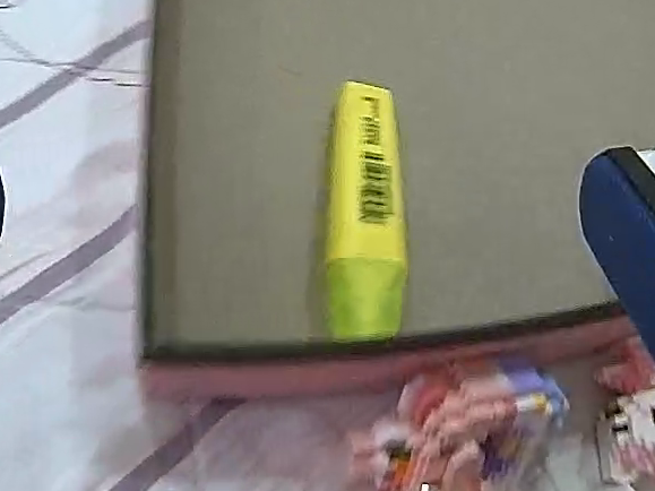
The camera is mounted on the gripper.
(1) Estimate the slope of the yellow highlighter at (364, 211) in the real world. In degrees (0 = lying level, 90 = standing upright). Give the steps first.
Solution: Ends: lower (362, 340); upper (363, 81)
Axis, upper to lower (right, down, forward): x=-0.03, y=0.91, z=-0.41
Up: x=0.18, y=-0.38, z=-0.91
Result: 1°
